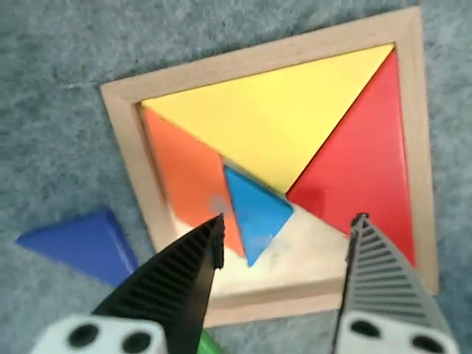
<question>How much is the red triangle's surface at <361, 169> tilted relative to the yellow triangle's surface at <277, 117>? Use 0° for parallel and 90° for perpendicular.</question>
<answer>2 degrees.</answer>
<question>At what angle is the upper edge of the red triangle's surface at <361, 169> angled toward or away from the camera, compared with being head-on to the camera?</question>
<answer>17 degrees toward.</answer>
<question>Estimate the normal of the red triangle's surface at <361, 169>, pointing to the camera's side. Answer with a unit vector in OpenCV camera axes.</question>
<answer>x=-0.03, y=0.31, z=-0.95</answer>
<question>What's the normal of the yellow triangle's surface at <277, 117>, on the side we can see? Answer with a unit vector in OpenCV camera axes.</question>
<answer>x=-0.05, y=0.29, z=-0.95</answer>
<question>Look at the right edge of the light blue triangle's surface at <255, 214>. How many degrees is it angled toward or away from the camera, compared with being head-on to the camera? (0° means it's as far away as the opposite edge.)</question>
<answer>1 degree toward.</answer>
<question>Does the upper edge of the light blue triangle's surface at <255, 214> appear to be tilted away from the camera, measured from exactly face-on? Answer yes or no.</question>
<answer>No.</answer>
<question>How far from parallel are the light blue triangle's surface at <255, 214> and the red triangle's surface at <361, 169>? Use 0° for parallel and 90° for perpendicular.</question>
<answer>3 degrees.</answer>
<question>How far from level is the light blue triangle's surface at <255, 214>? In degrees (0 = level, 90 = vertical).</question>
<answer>2 degrees.</answer>
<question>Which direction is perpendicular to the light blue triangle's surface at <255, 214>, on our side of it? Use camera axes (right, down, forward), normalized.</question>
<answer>x=-0.07, y=0.34, z=-0.94</answer>
